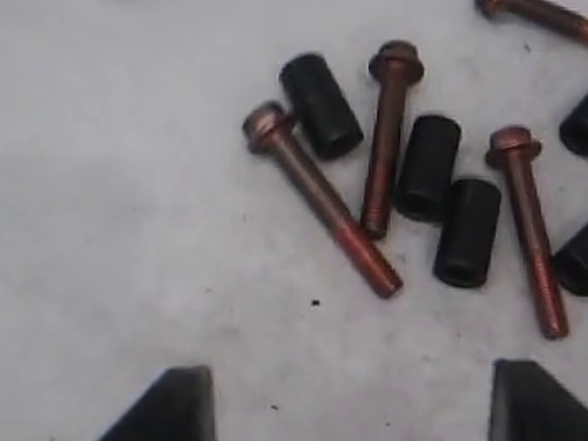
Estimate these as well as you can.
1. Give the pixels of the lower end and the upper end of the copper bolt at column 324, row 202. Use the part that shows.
column 394, row 294 and column 253, row 111
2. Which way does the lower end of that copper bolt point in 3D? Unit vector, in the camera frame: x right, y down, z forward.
[0.59, 0.78, -0.20]
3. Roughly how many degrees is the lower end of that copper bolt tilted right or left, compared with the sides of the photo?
38° right
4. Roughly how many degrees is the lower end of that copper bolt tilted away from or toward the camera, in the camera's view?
11° toward
